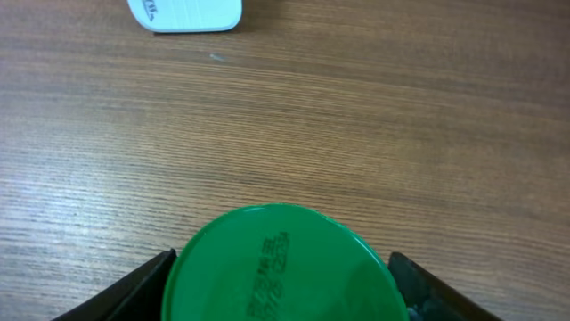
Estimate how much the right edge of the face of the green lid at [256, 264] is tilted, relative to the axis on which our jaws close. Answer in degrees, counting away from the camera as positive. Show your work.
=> Normal (right, down, forward): x=0.33, y=-0.66, z=-0.68
Line between the fingertips: x=1.00, y=0.01, z=0.00
Result: 19
